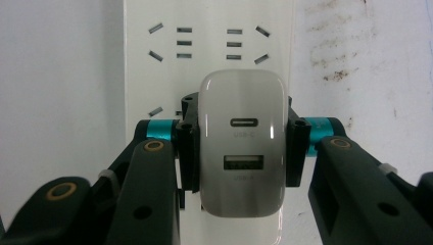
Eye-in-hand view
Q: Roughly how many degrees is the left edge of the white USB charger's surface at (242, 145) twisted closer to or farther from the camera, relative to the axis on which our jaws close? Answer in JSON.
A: {"direction": "farther", "degrees": 1}
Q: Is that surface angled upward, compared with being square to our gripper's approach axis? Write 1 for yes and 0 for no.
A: 1
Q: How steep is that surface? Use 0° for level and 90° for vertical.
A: 1°
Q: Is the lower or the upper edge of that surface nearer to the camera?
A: upper
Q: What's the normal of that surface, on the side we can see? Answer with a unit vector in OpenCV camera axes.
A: x=-0.01, y=0.11, z=-0.99
